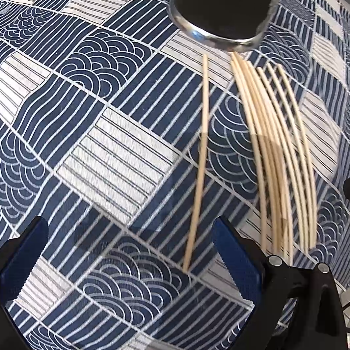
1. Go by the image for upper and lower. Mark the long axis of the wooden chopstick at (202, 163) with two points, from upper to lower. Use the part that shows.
(204, 53) and (184, 272)
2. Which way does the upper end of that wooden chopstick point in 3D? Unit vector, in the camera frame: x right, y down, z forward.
[0.12, -0.99, 0.06]
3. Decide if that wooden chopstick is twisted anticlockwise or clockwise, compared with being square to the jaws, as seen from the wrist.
Clockwise.
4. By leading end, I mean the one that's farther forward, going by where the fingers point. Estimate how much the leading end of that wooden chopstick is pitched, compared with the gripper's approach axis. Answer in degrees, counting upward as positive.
69
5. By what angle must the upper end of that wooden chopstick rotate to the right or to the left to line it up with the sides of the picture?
Turn it left by 5°.
